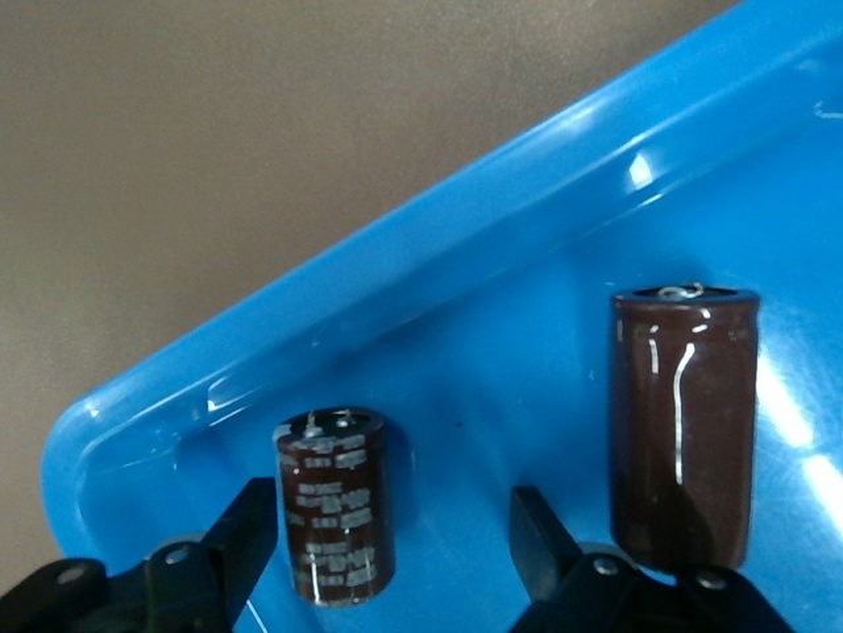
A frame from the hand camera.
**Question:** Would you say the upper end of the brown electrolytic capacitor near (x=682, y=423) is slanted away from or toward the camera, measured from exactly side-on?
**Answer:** Toward.

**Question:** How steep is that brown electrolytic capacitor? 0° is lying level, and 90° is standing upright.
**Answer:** 2 degrees.

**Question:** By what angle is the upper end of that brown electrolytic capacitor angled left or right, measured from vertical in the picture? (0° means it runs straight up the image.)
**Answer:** Right by 3 degrees.

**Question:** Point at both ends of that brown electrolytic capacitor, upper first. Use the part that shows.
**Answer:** (x=688, y=284) and (x=674, y=573)

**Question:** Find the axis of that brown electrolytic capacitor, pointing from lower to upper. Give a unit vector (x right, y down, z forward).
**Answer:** (-0.06, -0.98, -0.18)

